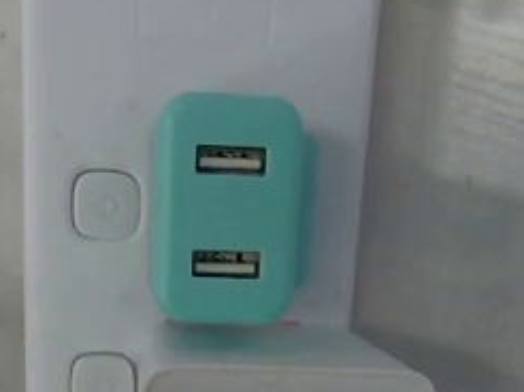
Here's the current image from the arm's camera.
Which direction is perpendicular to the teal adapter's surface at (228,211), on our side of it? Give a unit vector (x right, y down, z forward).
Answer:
[0.09, -0.08, -0.99]
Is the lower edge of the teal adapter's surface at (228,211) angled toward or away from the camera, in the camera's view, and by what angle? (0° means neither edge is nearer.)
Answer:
3 deg toward the camera.
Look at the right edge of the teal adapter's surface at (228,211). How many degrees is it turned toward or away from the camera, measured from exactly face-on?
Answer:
3 deg away from the camera.
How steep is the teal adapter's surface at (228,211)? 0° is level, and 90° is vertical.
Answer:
42 deg.
